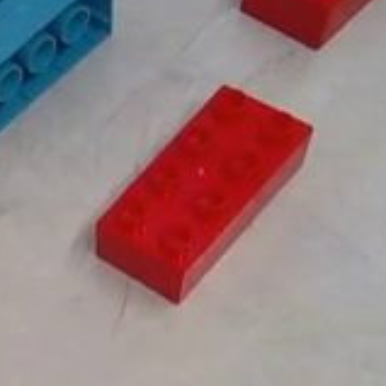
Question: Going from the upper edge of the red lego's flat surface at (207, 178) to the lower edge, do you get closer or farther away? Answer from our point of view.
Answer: closer

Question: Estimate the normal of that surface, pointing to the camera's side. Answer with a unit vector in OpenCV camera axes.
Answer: (0.05, -0.56, -0.83)

